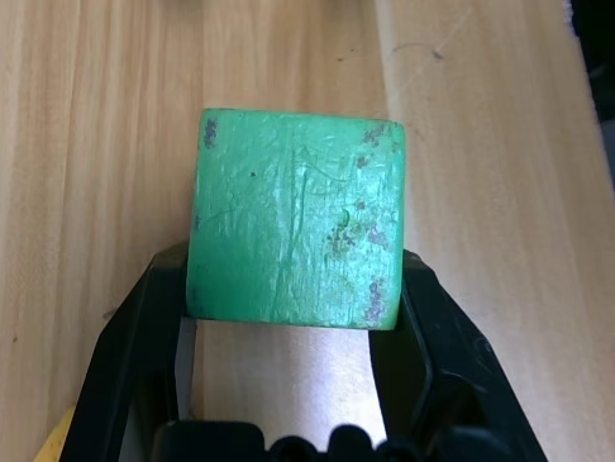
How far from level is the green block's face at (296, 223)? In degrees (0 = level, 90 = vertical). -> 12°
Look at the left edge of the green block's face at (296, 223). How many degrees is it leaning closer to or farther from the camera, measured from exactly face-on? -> 4° closer
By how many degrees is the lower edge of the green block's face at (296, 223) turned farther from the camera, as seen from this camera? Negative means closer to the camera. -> -6
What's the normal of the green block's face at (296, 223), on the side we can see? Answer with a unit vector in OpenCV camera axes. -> x=0.09, y=-0.08, z=-0.99
